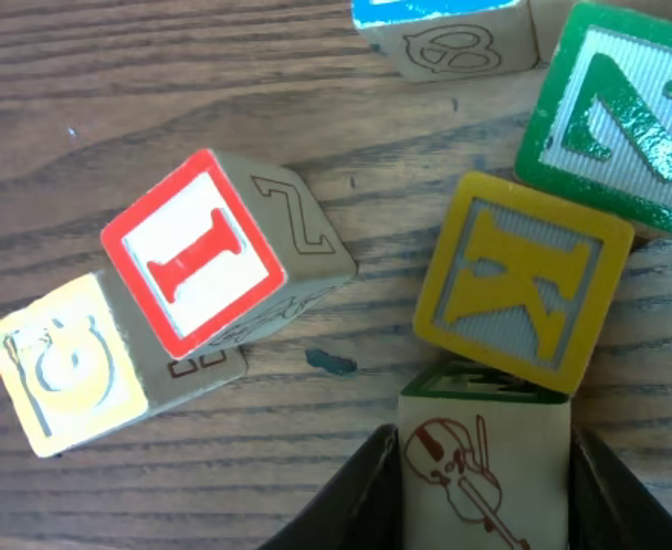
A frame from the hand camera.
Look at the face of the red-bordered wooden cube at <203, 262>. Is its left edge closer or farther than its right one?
Farther.
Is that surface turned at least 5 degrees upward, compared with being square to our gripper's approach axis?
Yes.
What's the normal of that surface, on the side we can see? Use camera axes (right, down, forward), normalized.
(-0.45, 0.05, -0.89)
